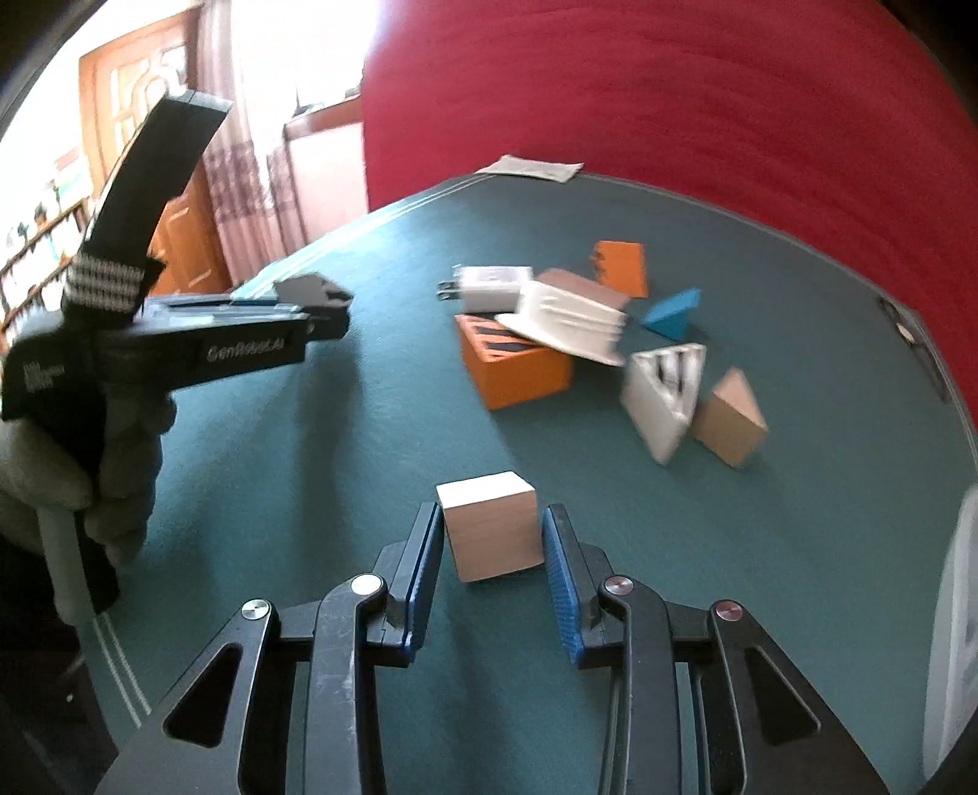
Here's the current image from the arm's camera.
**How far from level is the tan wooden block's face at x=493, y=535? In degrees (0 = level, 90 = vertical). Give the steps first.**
Normal (right, down, forward): [0.18, 0.19, -0.96]
Up: [-0.04, -0.69, -0.72]
Result: 56 degrees

